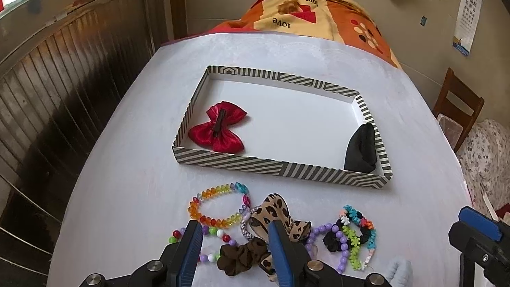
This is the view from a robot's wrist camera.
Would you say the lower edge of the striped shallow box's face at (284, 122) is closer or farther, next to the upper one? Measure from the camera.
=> closer
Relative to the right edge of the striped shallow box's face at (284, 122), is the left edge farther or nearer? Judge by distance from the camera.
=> nearer
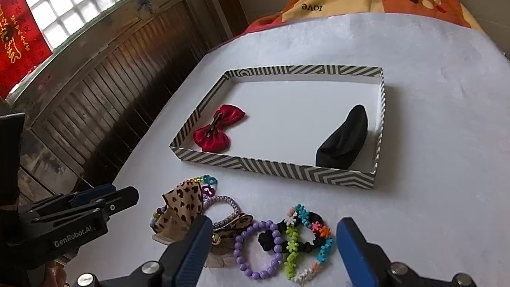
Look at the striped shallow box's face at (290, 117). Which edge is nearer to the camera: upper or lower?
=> lower
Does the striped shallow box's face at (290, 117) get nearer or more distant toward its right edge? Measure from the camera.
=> nearer
